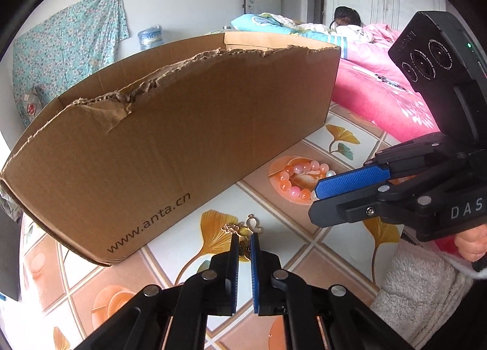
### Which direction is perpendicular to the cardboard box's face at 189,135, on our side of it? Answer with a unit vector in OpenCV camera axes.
[0.66, 0.56, -0.50]

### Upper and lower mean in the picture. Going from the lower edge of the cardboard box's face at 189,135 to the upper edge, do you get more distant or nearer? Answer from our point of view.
nearer

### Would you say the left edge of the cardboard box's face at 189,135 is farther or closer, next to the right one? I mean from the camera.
closer

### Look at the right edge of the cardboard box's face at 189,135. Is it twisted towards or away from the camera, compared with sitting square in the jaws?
away

